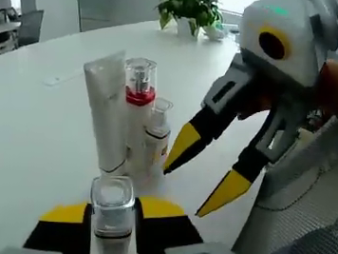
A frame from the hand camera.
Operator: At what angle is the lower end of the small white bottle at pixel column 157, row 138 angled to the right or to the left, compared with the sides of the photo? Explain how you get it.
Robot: Ends: lower column 152, row 177; upper column 160, row 98
Result: left by 5°
